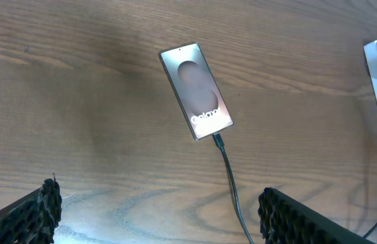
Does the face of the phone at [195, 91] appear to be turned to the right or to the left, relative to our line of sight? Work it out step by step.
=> Normal (right, down, forward): (0.33, -0.17, -0.93)
Result: right
